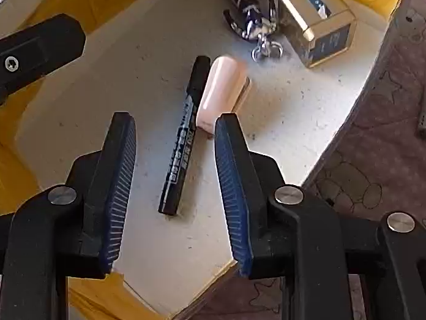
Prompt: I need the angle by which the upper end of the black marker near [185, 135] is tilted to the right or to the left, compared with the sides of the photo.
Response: 13 deg right.

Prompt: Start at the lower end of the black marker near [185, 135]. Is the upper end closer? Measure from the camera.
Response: No.

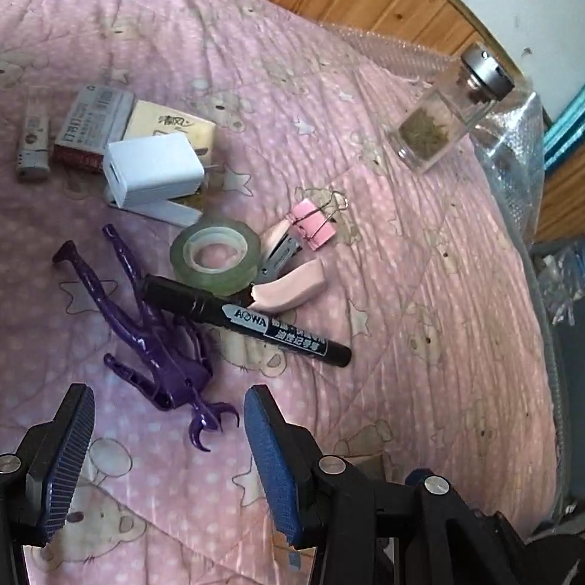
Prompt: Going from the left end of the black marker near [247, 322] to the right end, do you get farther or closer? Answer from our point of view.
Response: Farther.

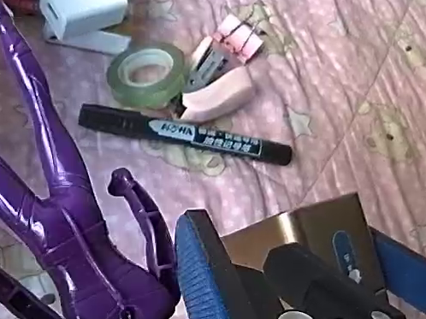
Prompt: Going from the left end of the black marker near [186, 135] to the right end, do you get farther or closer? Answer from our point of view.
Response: Farther.

